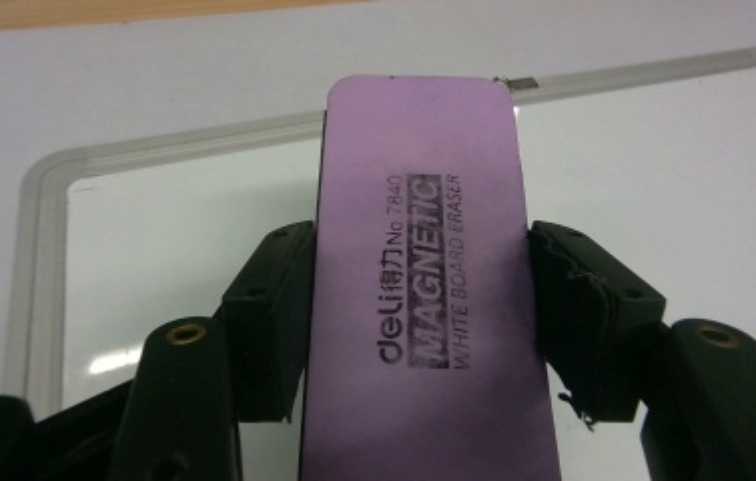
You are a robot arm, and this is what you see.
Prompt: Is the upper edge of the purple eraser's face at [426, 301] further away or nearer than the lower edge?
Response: Further away

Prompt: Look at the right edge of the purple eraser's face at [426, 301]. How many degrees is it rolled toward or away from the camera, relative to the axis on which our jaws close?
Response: 1° away

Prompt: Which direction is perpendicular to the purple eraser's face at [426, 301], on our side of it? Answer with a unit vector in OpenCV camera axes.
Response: x=0.02, y=-0.41, z=-0.91

